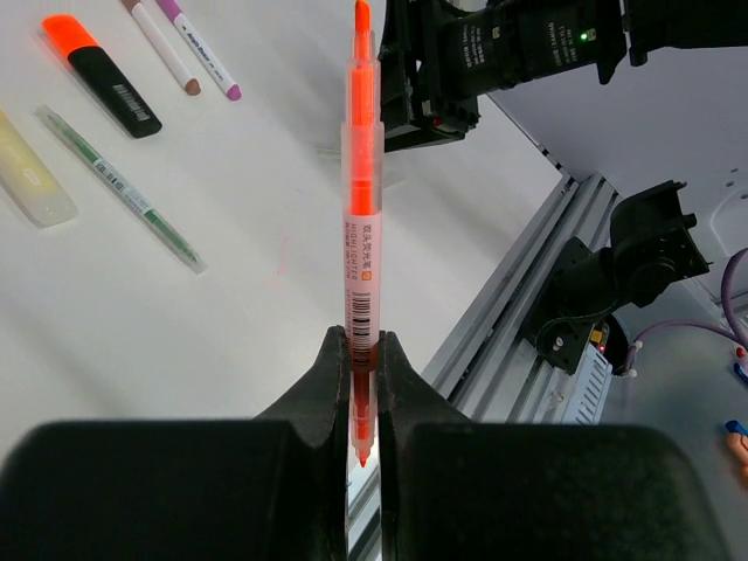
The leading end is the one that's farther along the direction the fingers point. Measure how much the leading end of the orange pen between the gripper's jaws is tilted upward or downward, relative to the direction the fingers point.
64° up
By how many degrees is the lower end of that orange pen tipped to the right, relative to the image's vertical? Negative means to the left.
0
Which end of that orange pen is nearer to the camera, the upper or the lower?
upper
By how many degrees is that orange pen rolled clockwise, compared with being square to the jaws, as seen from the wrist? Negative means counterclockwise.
0
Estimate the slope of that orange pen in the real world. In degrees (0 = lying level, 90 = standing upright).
46°
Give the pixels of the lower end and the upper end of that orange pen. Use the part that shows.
[362, 465] and [364, 0]
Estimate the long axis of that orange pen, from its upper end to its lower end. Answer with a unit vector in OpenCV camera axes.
x=-0.01, y=0.92, z=0.39
